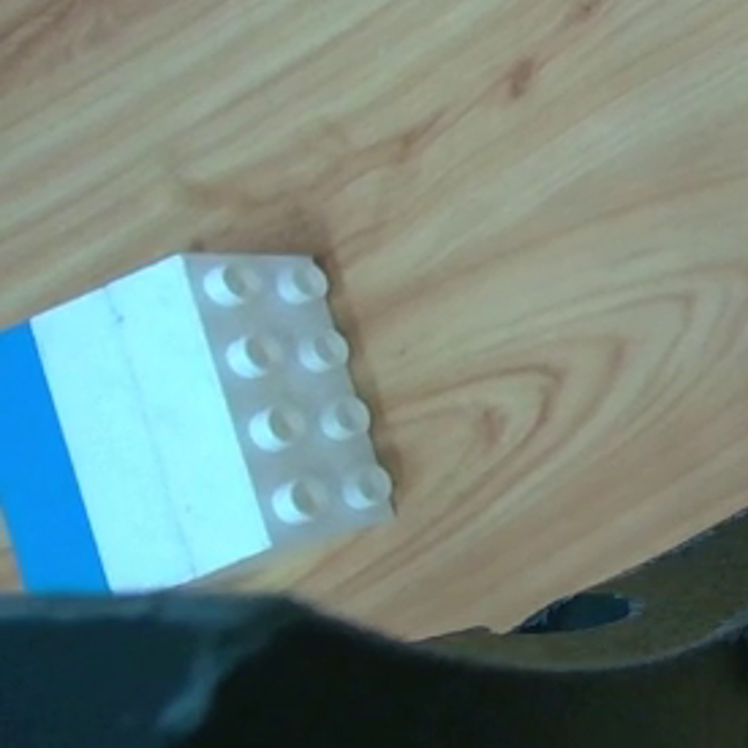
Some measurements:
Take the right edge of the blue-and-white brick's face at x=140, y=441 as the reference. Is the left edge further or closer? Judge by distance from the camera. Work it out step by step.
Normal (right, down, forward): (-0.67, 0.05, -0.74)
Result: Further.

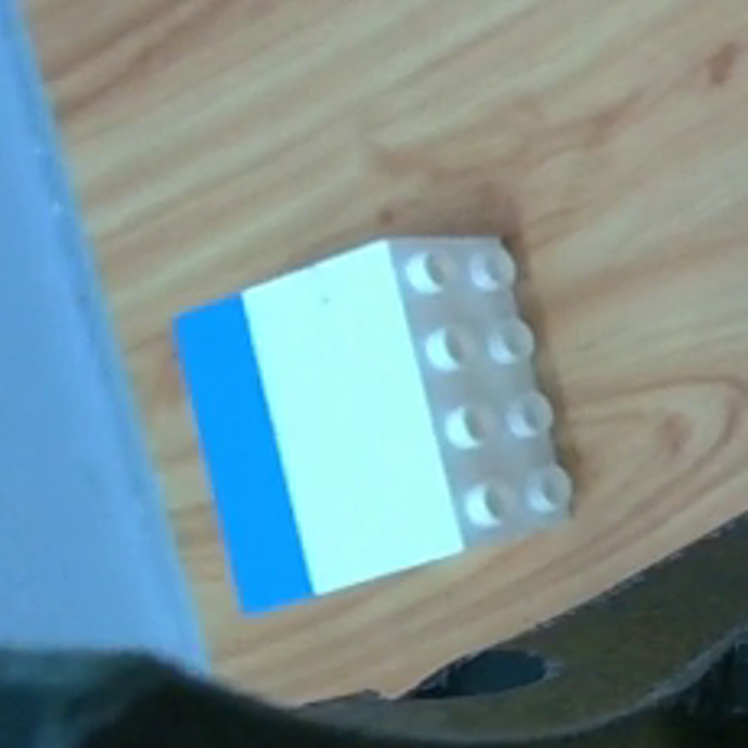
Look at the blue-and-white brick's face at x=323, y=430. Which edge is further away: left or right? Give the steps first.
Normal (right, down, forward): (-0.70, 0.07, -0.71)
Result: Left.

